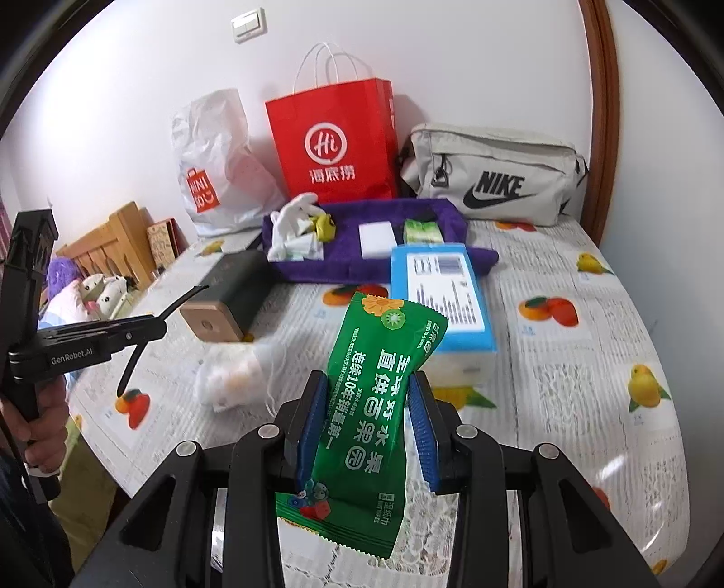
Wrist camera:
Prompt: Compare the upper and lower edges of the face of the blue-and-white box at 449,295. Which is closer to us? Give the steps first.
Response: Normal (right, down, forward): (-0.15, -0.74, -0.65)
Result: The lower edge.

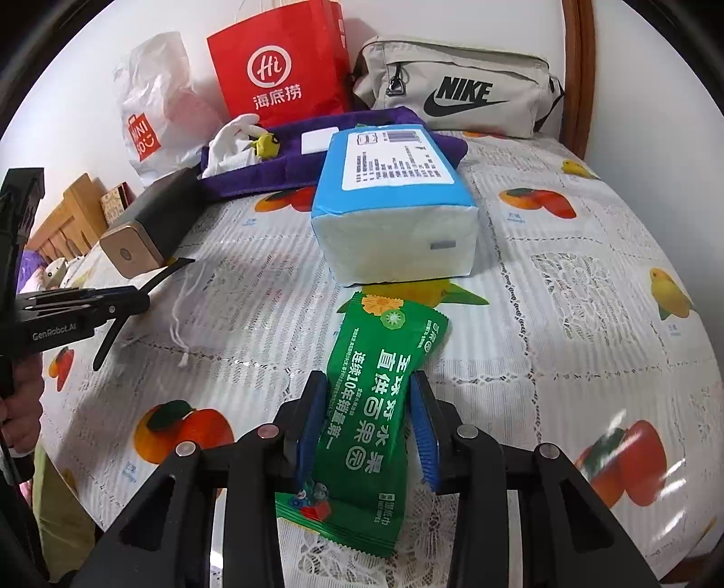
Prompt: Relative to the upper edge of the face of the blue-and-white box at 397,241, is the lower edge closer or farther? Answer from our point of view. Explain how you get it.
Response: Normal (right, down, forward): (0.00, 0.75, -0.66)
Result: Farther.

